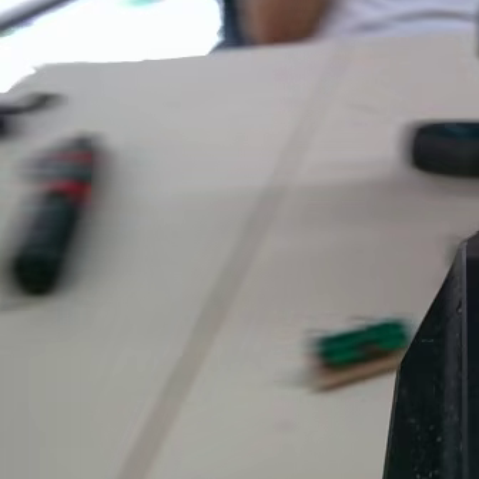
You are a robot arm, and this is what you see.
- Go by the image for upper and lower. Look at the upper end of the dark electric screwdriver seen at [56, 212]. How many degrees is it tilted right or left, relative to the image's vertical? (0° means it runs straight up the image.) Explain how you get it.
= Ends: upper [82, 135]; lower [28, 293]
Result: right by 19 deg
